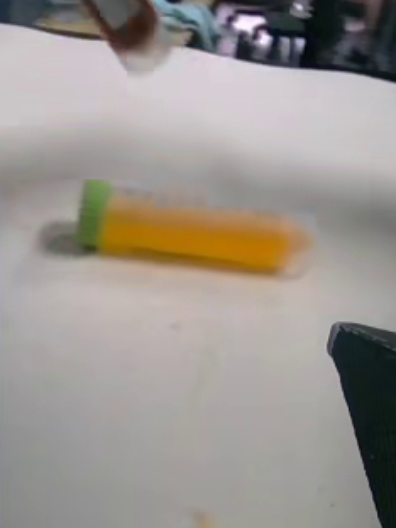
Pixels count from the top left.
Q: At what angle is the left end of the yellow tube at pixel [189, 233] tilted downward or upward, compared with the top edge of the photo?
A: 10 deg upward
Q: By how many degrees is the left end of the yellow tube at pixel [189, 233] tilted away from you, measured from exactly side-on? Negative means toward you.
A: -7
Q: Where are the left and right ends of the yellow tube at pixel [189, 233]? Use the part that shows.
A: [79, 214] and [305, 253]
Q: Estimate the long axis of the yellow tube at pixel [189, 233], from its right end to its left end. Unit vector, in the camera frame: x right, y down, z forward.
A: (-0.97, -0.17, -0.14)
